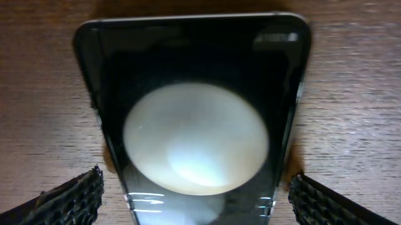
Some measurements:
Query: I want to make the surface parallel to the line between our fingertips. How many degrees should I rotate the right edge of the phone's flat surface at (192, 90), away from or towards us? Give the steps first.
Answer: Normal (right, down, forward): [-0.08, 0.37, -0.93]
Line between the fingertips: [1.00, 0.01, 0.00]
Result: turn it 4 deg away from us
